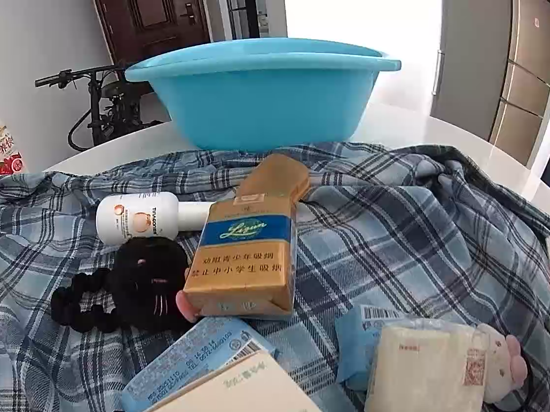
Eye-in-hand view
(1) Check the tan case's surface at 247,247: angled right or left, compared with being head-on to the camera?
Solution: Left
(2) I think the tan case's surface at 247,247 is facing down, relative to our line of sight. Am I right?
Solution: No
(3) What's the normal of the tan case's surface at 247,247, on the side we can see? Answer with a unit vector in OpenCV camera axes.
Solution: (-0.13, -0.84, -0.52)
